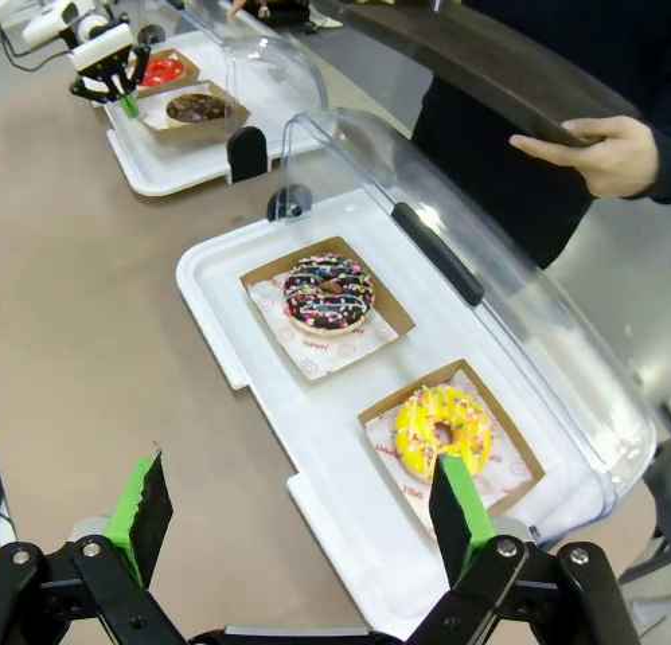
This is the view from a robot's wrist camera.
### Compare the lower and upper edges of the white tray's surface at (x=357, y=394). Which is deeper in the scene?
Upper.

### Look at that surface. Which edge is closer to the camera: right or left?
Left.

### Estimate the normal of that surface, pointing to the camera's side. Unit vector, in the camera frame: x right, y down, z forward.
(0.14, -0.53, -0.83)

